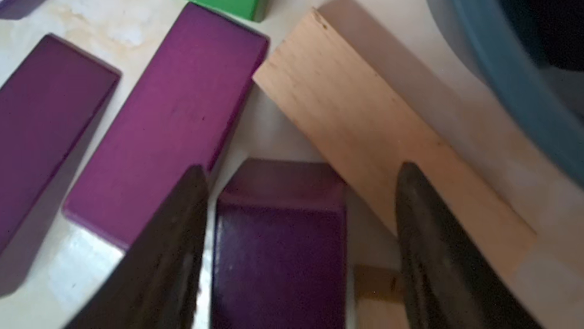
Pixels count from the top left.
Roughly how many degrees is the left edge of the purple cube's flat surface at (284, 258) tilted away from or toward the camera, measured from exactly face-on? away from the camera by 4 degrees
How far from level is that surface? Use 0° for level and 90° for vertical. 3 degrees
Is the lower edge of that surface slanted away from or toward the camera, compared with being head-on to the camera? away from the camera
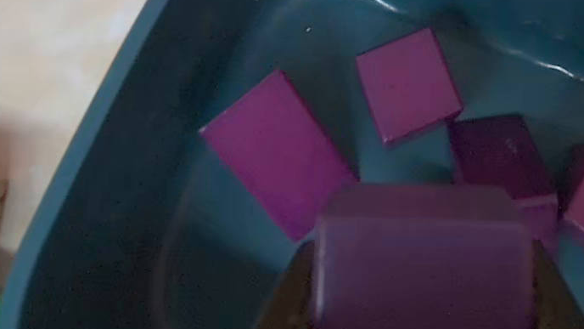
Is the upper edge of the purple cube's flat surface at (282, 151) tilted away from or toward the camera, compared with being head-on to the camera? toward the camera
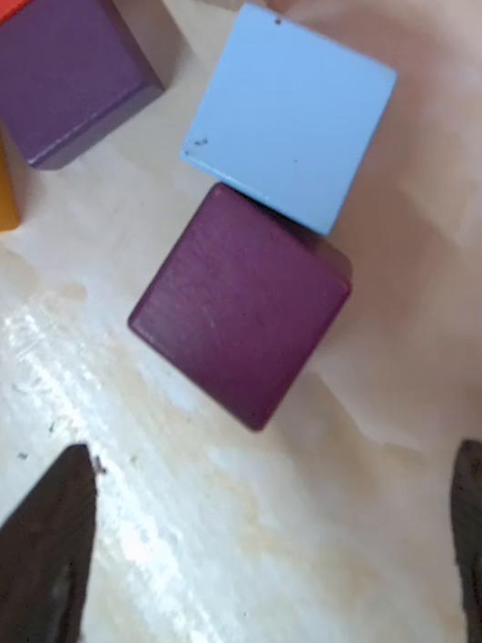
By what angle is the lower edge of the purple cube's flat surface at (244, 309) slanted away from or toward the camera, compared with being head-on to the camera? away from the camera by 11 degrees
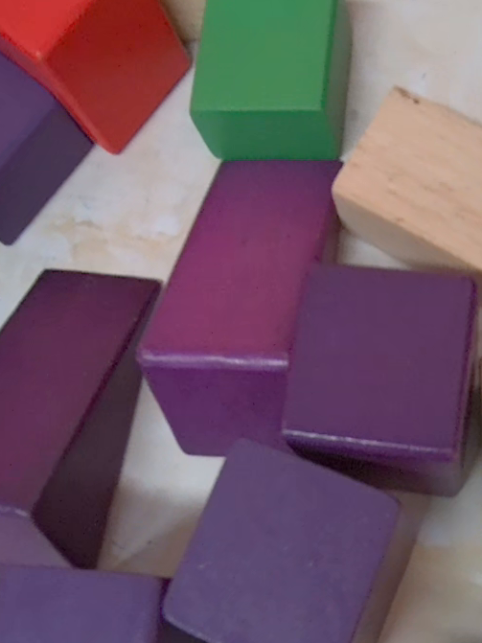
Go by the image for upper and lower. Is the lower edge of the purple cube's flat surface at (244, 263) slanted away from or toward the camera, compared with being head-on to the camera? toward the camera
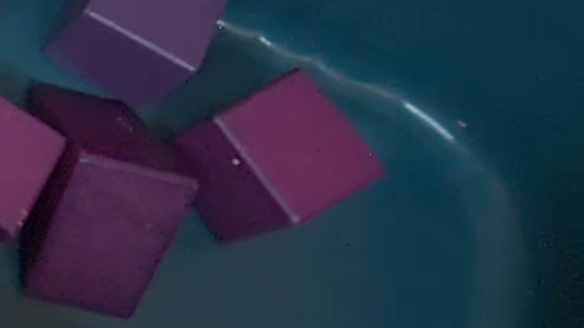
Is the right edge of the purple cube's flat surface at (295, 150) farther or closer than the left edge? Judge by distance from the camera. farther
